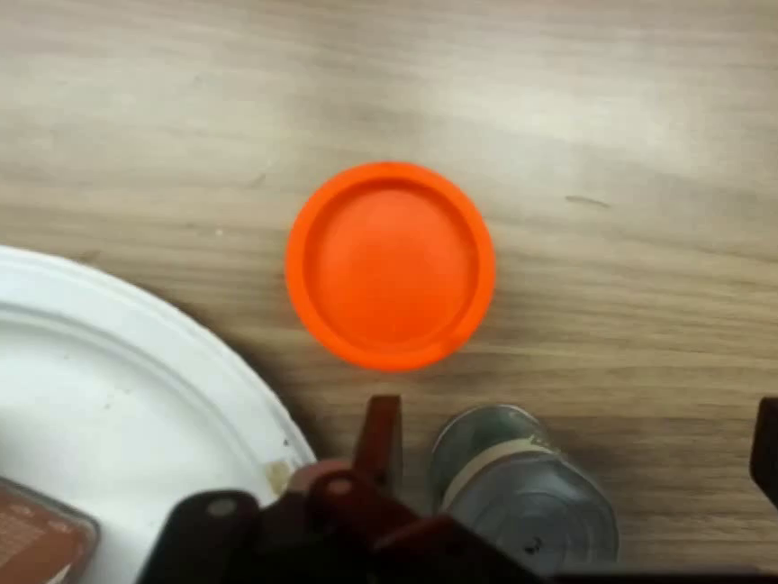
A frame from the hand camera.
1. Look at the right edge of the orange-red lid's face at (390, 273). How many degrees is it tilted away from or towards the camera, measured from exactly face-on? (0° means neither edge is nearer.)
0°
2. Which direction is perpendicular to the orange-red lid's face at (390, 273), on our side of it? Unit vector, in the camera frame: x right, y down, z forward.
x=0.00, y=0.02, z=-1.00
